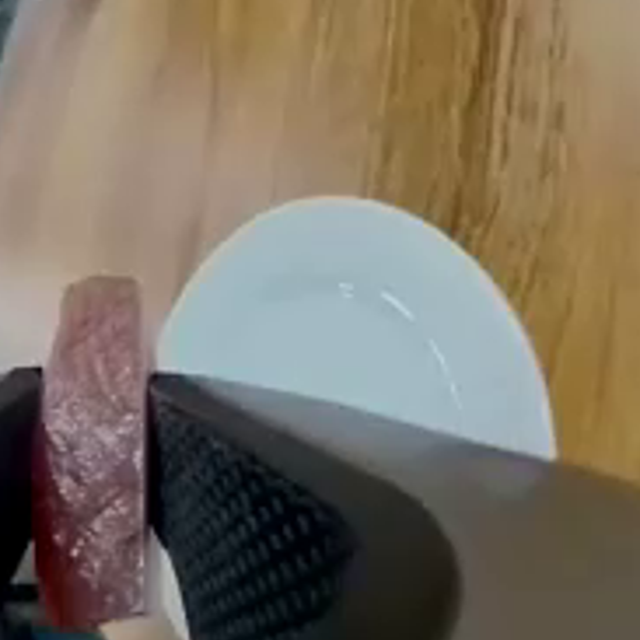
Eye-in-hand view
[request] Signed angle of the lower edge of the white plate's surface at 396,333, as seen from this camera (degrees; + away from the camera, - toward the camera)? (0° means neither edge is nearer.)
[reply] -1
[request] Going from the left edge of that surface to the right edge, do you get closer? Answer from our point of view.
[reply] Yes.
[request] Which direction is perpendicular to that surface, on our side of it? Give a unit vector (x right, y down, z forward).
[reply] x=-0.67, y=-0.04, z=-0.74
